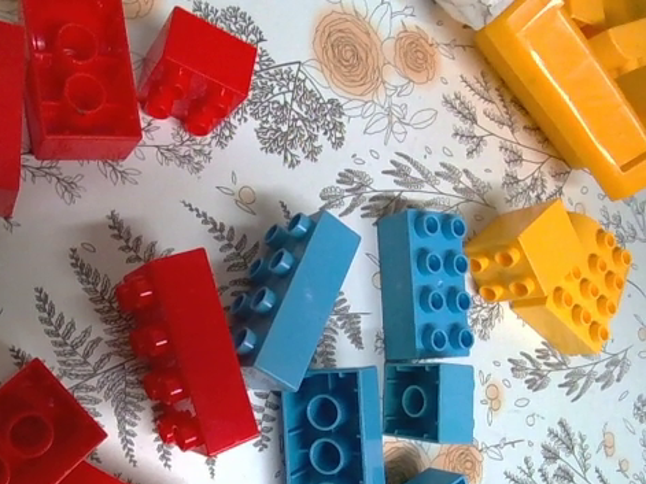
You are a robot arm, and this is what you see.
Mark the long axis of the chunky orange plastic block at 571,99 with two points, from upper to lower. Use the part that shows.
508,6 and 636,192

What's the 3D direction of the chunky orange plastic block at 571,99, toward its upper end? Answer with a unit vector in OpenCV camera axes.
(-0.66, -0.65, -0.37)

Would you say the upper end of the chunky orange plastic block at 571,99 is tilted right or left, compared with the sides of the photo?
Left

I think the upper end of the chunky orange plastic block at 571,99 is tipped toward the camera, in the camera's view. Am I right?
Yes

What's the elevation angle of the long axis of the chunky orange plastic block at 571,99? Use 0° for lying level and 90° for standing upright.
2°

